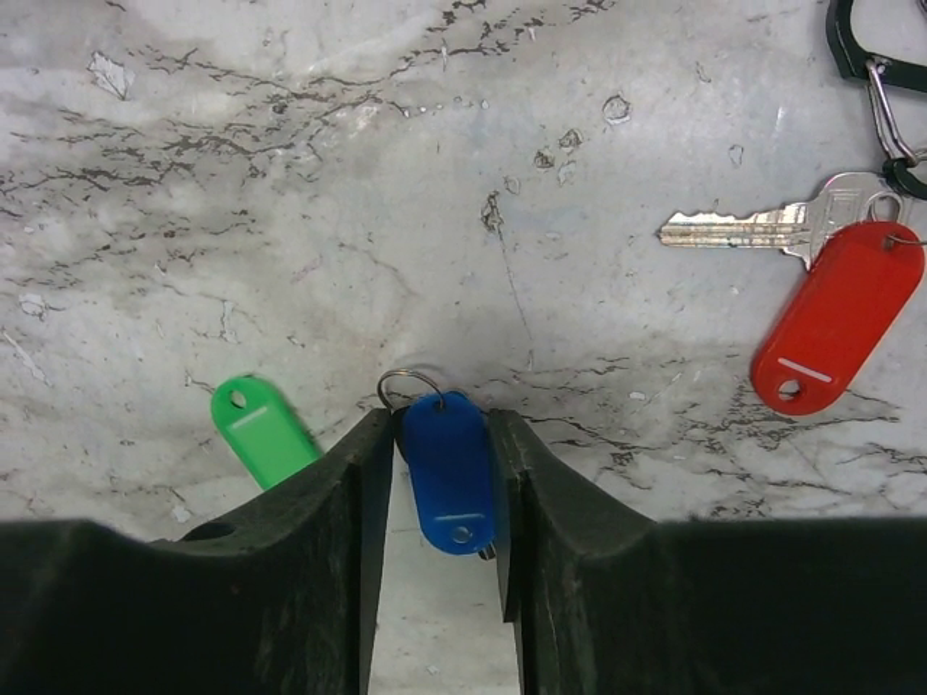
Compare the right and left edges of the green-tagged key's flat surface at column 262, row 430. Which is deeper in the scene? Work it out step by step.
Normal (right, down, forward): x=-0.19, y=0.27, z=-0.94
Result: Left
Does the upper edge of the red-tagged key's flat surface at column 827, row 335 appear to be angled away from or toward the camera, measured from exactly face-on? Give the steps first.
Normal (right, down, forward): x=-0.19, y=0.33, z=-0.92
Result: Toward
